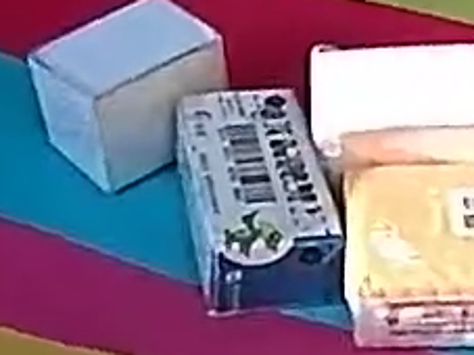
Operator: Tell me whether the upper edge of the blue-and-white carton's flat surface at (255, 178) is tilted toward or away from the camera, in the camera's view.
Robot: Away.
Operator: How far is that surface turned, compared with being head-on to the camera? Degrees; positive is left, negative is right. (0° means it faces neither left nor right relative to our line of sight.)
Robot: 2
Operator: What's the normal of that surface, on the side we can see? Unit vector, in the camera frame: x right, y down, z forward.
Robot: x=-0.04, y=-0.79, z=-0.61
